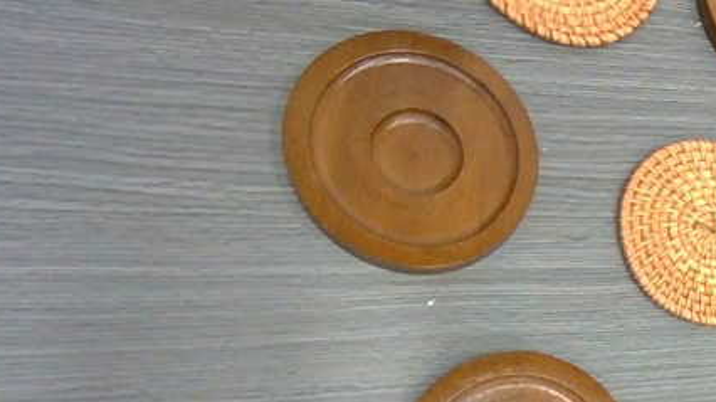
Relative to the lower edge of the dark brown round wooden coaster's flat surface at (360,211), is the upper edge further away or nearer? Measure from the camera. further away
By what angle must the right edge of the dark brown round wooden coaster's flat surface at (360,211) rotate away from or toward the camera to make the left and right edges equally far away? 0°
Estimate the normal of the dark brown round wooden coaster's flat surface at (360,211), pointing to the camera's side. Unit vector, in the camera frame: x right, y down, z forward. (0.01, -0.33, -0.94)
